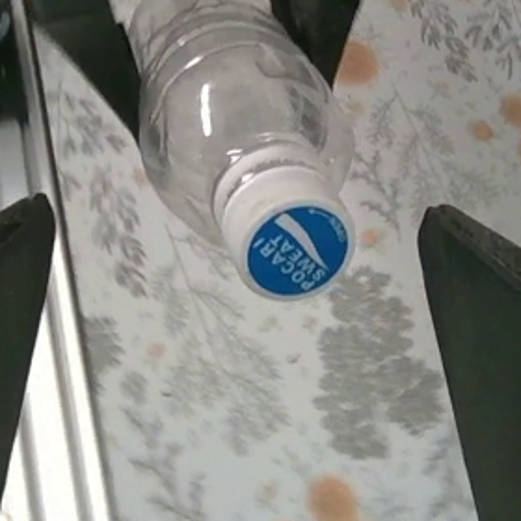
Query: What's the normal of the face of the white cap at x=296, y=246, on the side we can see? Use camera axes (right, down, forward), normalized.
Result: [0.24, 0.51, -0.83]
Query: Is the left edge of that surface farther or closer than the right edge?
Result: closer
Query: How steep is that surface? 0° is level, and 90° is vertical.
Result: 48 degrees
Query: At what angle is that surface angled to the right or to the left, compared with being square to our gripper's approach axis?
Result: right by 15 degrees
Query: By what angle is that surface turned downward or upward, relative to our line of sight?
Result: down by 31 degrees
